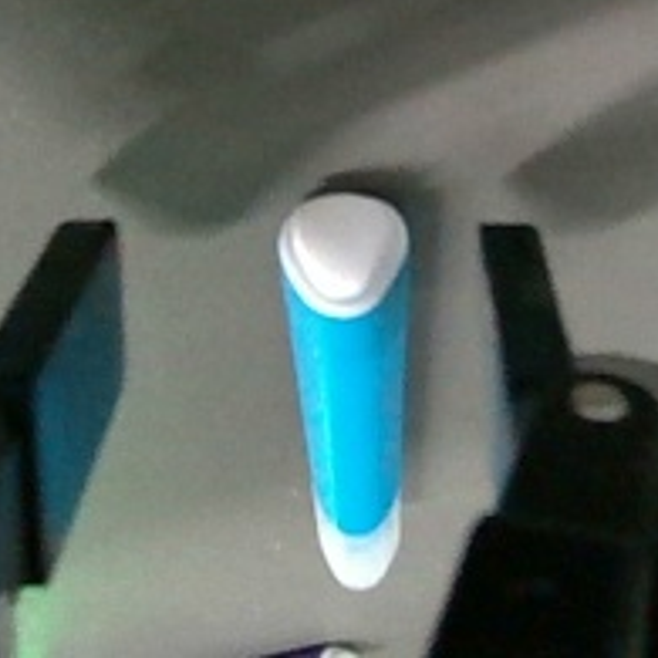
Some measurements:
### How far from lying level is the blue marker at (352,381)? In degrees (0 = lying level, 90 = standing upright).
4°

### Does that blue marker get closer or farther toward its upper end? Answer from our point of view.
closer

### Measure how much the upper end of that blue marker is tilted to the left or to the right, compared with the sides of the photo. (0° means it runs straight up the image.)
to the left by 3°

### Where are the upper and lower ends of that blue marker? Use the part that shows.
(343,193) and (363,588)

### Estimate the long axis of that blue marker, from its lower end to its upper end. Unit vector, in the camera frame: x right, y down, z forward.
(-0.04, -0.45, -0.89)

